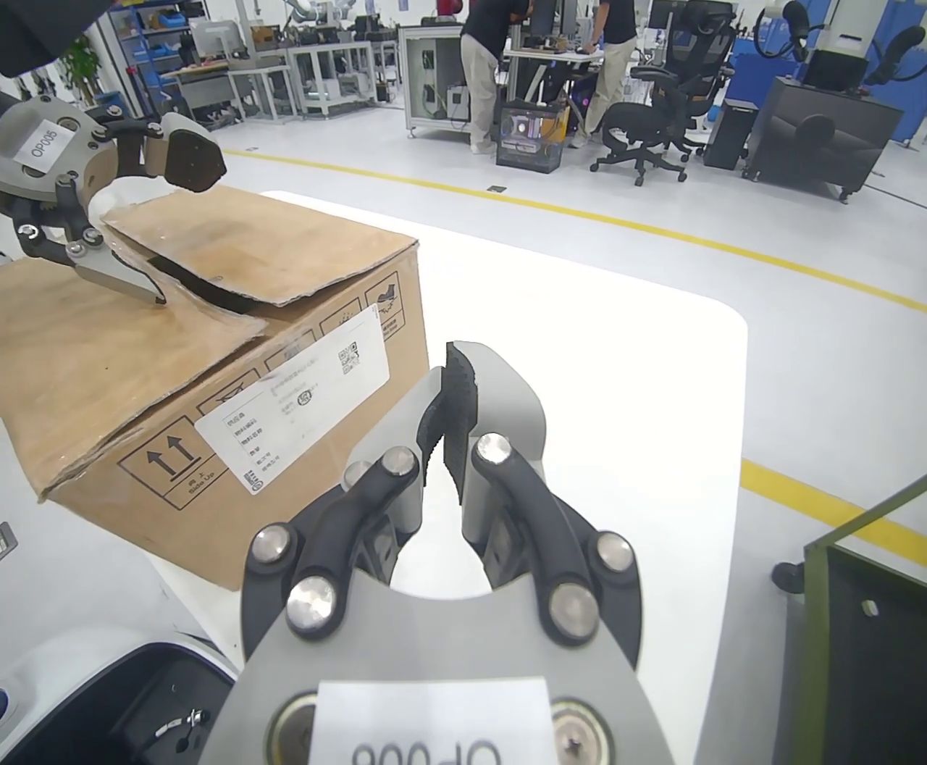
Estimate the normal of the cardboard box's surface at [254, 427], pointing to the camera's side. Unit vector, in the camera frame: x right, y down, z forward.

(0.82, 0.42, -0.39)

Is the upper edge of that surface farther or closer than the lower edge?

closer

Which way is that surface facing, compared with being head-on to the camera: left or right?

right

